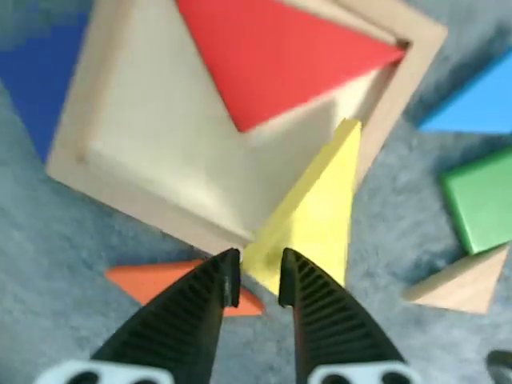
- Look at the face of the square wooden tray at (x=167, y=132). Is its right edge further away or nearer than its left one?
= Nearer
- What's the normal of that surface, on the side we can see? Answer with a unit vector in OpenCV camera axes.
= x=-0.08, y=0.27, z=-0.96
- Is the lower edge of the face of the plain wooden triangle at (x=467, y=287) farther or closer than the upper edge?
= Farther
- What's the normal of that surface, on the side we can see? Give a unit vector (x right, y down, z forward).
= x=-0.11, y=0.29, z=-0.95
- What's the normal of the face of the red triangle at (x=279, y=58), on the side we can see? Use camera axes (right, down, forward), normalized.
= x=-0.10, y=0.26, z=-0.96
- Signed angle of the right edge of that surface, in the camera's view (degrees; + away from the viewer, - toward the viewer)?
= -2
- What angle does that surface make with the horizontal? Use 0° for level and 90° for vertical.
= 2°
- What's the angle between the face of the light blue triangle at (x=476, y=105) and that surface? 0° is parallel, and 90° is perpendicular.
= 3°
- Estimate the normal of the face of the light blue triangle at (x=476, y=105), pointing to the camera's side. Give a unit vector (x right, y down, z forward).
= x=-0.11, y=0.30, z=-0.95
